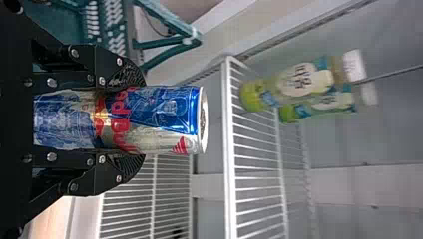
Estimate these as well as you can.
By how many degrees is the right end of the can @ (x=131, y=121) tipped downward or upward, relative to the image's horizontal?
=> 1° upward
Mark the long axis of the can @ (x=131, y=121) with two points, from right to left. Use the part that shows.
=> (x=207, y=120) and (x=34, y=124)
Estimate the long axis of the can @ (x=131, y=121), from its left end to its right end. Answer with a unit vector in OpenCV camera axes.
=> [1.00, -0.02, -0.03]
